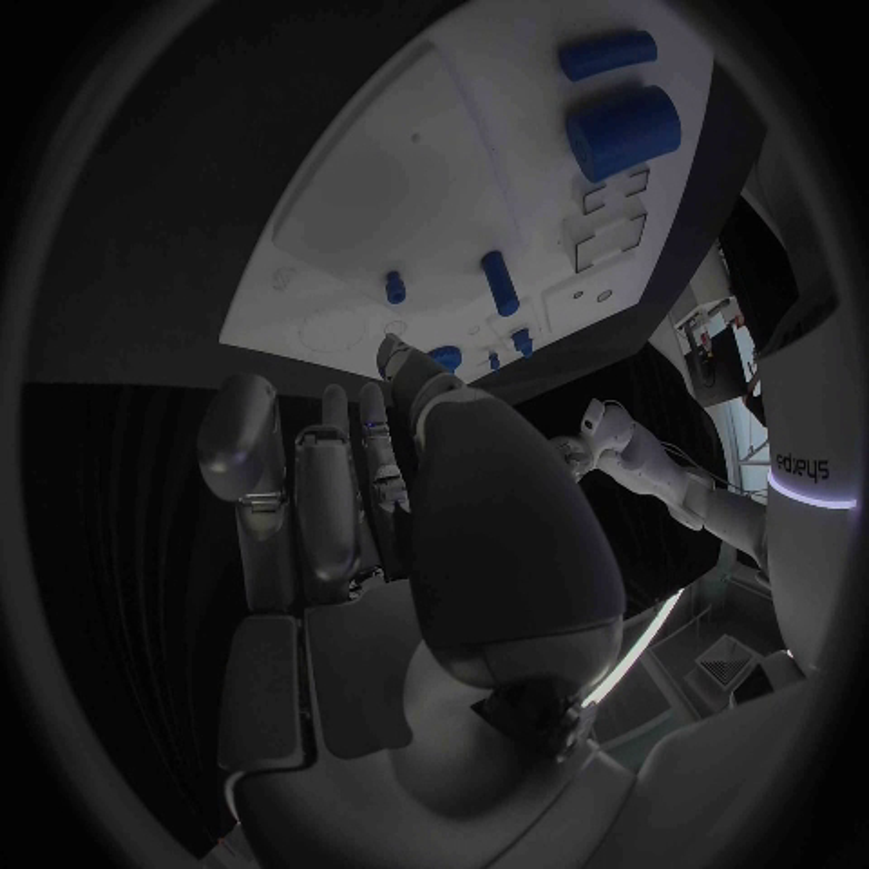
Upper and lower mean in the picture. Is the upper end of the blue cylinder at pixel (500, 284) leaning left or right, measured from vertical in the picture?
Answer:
left
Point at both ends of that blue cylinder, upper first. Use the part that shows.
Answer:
(488, 252) and (511, 315)
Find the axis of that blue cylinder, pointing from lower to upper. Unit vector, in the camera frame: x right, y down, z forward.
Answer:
[-0.29, -0.96, 0.05]
